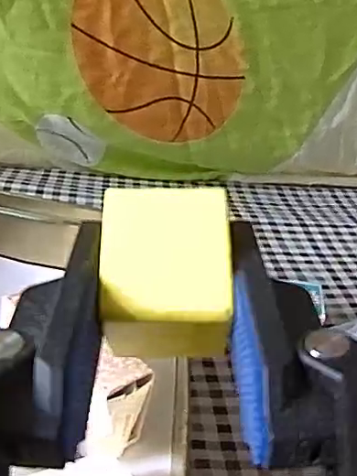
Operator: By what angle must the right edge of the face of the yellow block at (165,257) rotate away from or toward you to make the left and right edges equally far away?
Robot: turn it away from me by 2°
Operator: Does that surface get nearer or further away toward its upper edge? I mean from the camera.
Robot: further away
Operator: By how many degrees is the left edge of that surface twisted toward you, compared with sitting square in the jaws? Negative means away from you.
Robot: -3
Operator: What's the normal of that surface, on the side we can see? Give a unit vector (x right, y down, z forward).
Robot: (-0.02, -0.40, -0.91)
